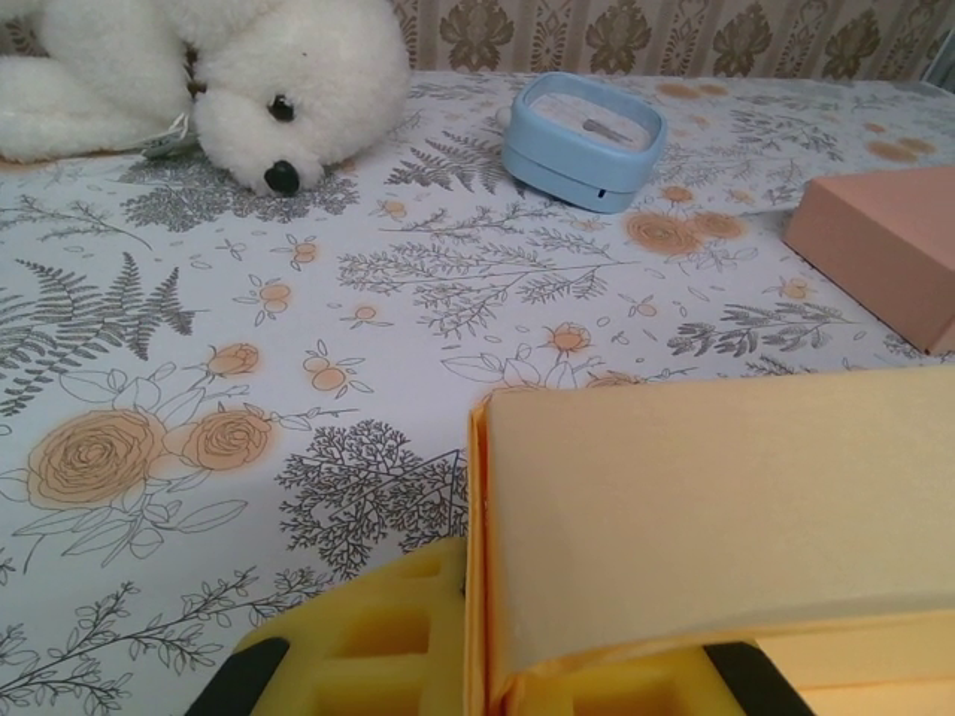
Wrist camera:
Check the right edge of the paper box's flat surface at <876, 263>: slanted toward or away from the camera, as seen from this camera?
Toward the camera
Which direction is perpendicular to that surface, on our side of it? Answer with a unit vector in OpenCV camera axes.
x=-0.94, y=0.19, z=-0.29
